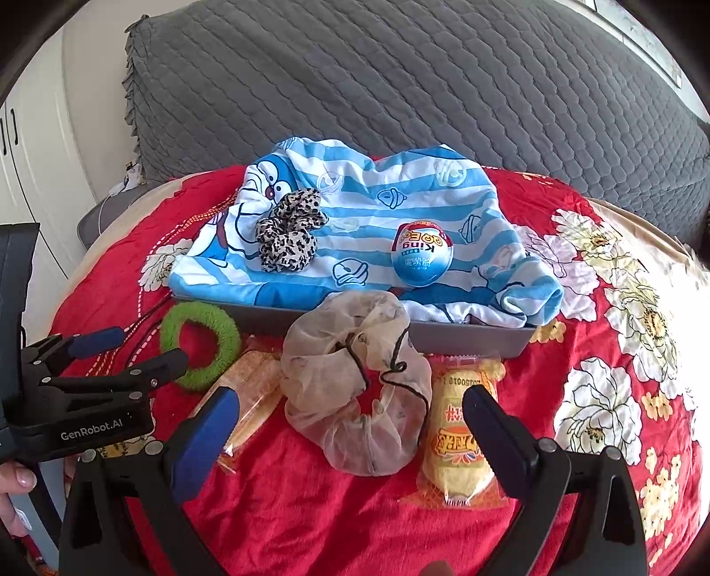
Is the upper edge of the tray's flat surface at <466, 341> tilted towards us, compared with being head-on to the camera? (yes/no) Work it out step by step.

Normal (right, down, forward): (-0.19, 0.67, -0.72)
Result: Yes

